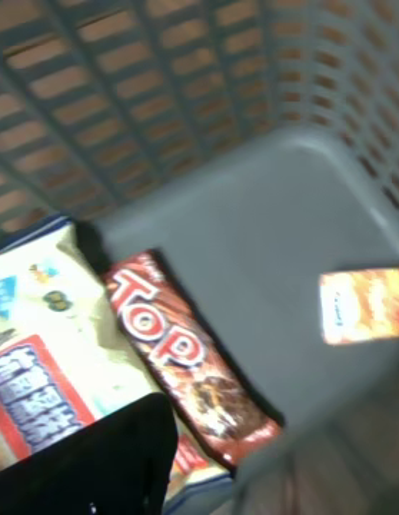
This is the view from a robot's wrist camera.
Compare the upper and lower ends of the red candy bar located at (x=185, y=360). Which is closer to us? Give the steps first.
Ends: lower (x=248, y=457); upper (x=121, y=262)
Axis, upper to lower (right, down, forward): [0.50, 0.80, -0.34]
Result: Lower

